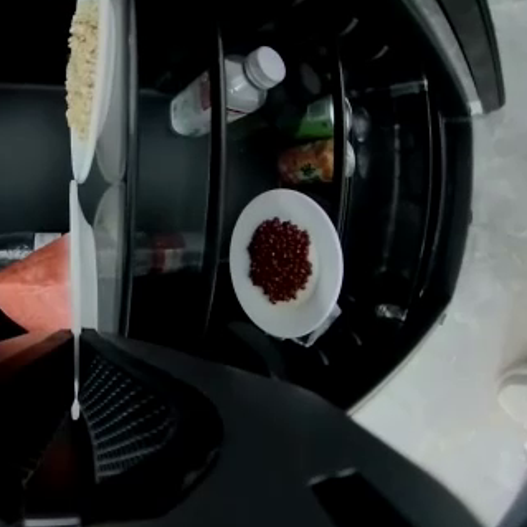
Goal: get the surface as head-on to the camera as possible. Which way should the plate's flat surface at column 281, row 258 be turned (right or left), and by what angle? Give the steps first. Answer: Normal (right, down, forward): [-0.66, 0.11, -0.75]
Result: Turn it 38 degrees right.
